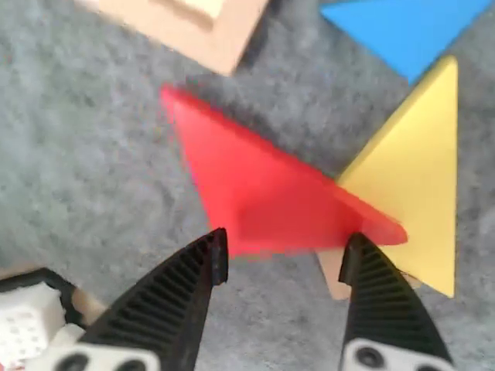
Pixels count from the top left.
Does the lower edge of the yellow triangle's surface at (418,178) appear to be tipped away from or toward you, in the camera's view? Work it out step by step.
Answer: Normal (right, down, forward): [-0.19, 0.53, -0.83]
Result: away
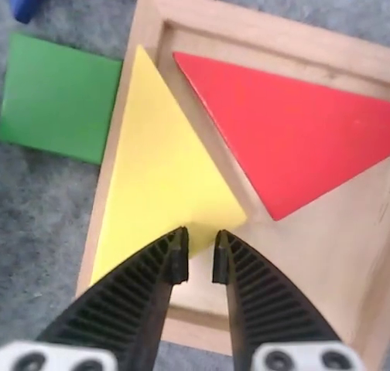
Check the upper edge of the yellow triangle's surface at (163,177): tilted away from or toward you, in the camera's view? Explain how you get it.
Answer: Normal (right, down, forward): [0.02, 0.21, -0.98]
Result: toward
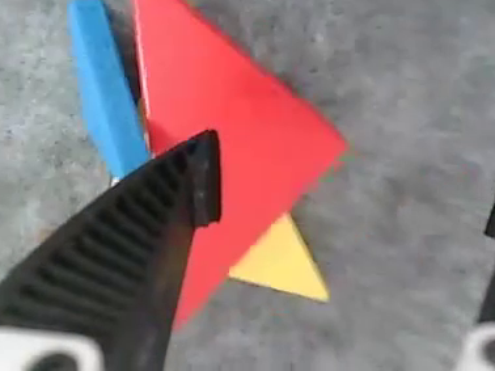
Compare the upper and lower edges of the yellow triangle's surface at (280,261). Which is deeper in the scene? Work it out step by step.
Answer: Normal (right, down, forward): [0.05, 0.52, -0.85]
Result: lower
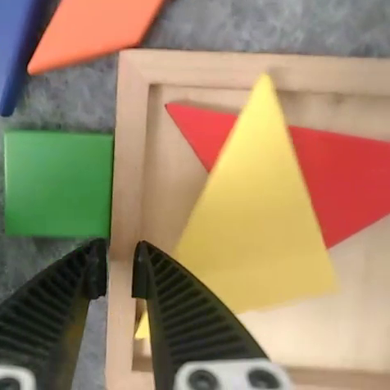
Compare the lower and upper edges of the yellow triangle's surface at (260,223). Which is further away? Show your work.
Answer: Normal (right, down, forward): [-0.03, 0.41, -0.91]
Result: lower
